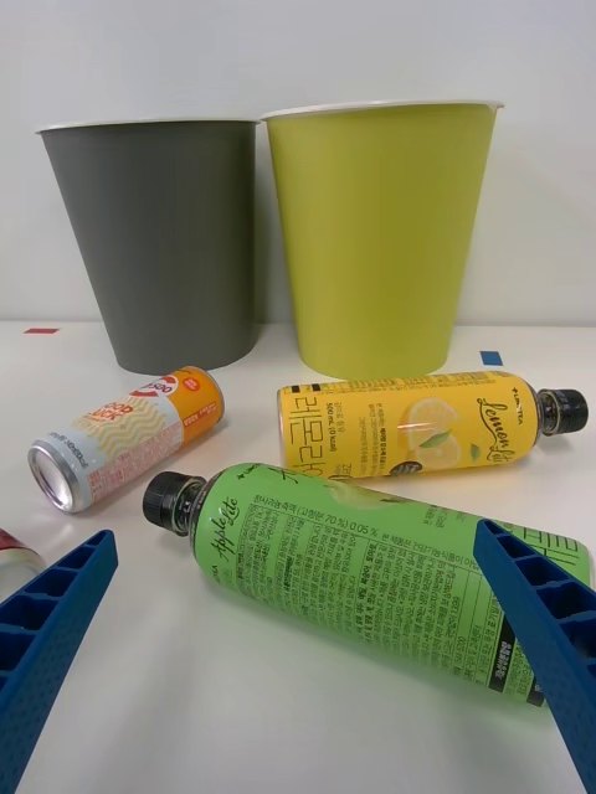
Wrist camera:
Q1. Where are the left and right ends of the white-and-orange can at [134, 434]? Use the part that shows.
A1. [42, 489] and [218, 386]

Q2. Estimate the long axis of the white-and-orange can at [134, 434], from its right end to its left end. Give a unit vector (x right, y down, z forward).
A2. (-0.55, 0.41, -0.72)

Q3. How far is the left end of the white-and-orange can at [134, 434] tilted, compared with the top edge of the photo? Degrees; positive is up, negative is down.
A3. -30

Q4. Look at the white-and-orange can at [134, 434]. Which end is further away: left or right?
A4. right

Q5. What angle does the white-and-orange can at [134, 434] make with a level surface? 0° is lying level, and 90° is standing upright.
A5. 1°

